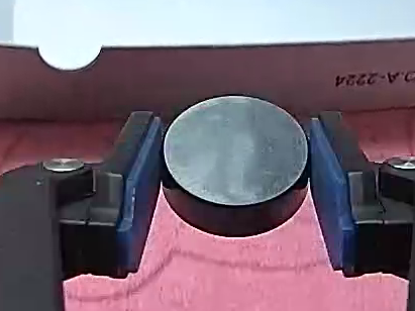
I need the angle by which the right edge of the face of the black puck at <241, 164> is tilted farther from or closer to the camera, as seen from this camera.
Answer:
Closer to the camera by 1°.
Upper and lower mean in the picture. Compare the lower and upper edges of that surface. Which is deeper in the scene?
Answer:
The upper edge.
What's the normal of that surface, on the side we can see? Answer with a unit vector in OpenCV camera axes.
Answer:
(-0.04, -0.61, -0.79)
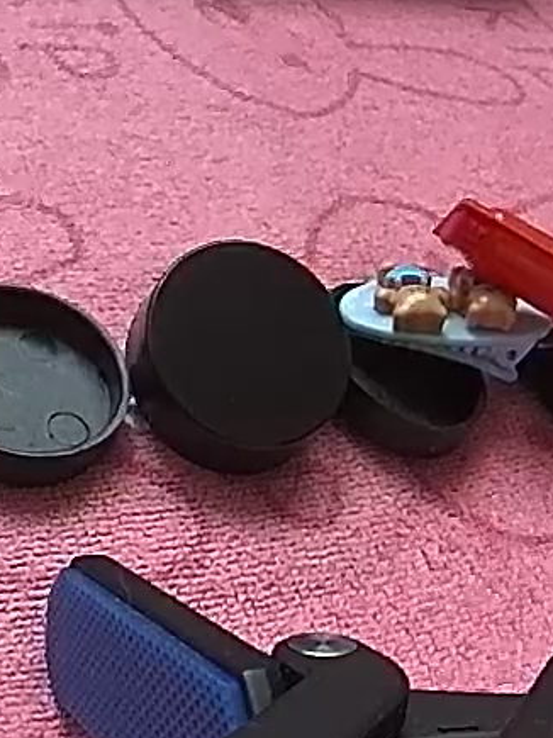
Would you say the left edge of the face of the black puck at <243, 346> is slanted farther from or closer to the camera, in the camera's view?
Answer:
Closer to the camera.
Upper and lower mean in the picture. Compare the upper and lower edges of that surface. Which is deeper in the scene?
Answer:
The upper edge.
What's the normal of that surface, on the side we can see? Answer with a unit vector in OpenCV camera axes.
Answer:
(0.34, -0.40, -0.85)
